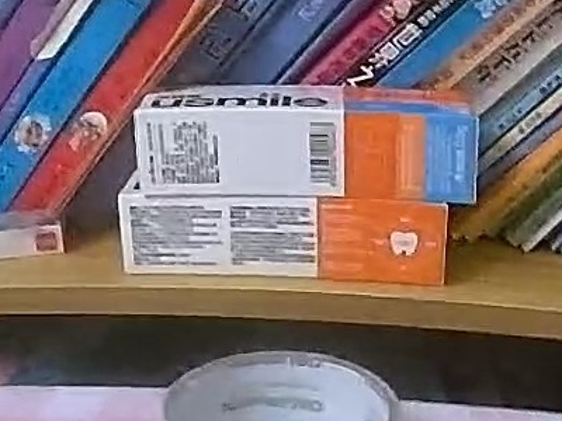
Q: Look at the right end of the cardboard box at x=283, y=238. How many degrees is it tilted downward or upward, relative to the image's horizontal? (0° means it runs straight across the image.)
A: 3 degrees downward.
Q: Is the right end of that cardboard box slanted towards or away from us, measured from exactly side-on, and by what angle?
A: 5 degrees towards us.
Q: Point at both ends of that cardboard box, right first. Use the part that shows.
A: x=447, y=249 and x=119, y=235
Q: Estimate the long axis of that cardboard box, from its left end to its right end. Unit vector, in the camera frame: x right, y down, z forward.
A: [1.00, 0.03, -0.08]
